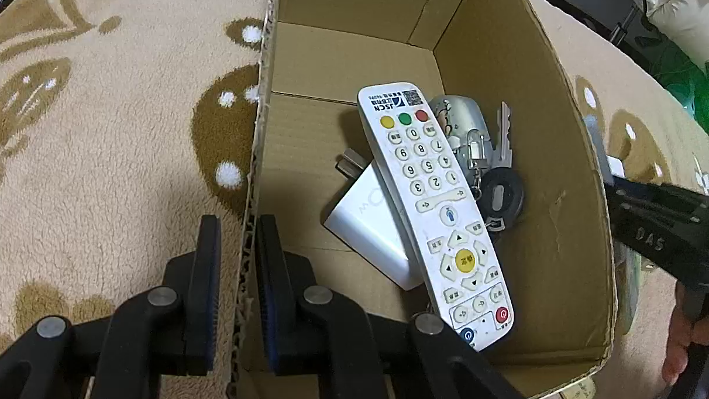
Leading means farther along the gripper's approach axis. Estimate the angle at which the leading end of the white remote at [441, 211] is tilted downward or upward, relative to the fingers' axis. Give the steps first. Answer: Ends: upper [378, 79]; lower [486, 347]
Axis, lower to upper (right, down, forward): [-0.34, -0.90, 0.28]
Fingers: [-0.31, -0.43, 0.85]
Result: 42° up.
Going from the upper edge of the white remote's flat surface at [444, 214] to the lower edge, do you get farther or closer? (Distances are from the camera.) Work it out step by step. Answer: Normal (right, down, forward): [0.25, -0.37, -0.90]
Result: Closer.
